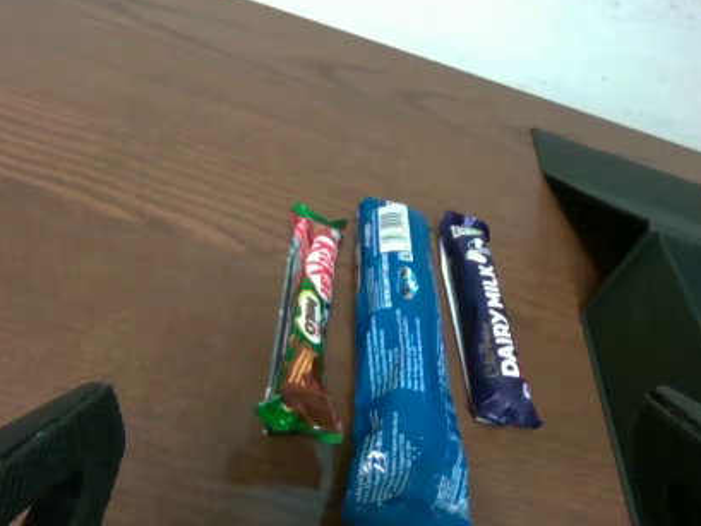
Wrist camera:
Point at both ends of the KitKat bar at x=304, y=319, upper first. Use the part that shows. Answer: x=315, y=205 and x=293, y=442
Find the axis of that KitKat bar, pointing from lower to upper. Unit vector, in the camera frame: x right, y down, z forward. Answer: (0.01, -0.71, 0.71)
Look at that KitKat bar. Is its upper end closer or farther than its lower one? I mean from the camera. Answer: farther
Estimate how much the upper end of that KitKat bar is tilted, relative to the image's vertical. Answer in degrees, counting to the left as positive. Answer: -5
